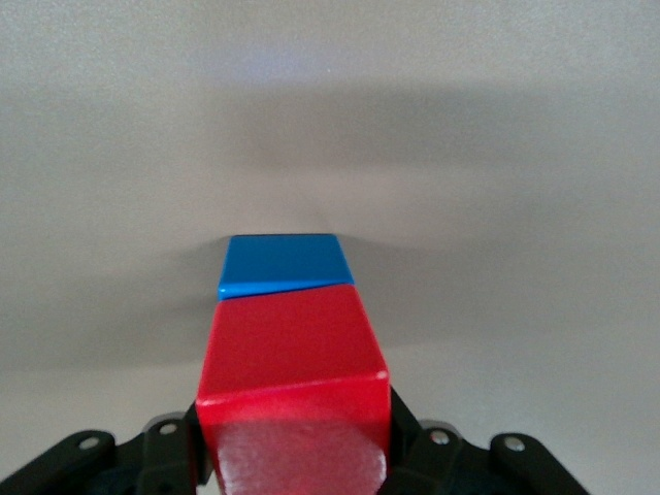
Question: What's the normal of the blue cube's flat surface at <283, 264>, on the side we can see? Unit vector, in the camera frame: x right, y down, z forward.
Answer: [0.02, -0.87, -0.49]

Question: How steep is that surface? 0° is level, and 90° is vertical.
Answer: 84 deg

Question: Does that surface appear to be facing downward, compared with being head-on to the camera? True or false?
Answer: false

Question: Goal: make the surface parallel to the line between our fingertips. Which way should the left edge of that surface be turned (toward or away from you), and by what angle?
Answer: turn it 2 deg away from me

